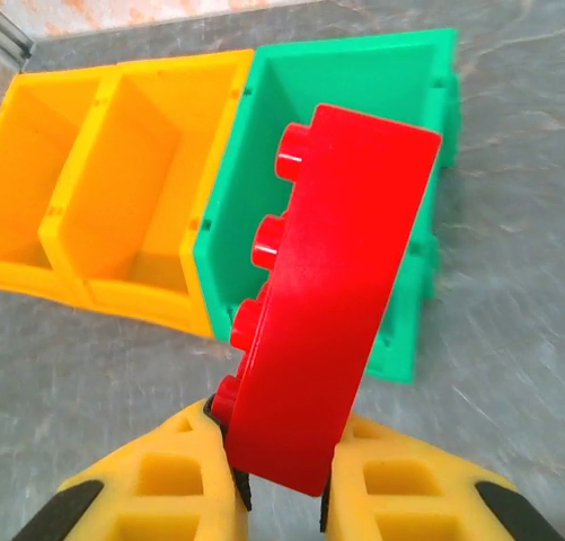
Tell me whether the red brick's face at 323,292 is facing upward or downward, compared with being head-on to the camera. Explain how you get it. Normal (right, down, forward): (-0.15, 0.14, -0.98)
Result: down
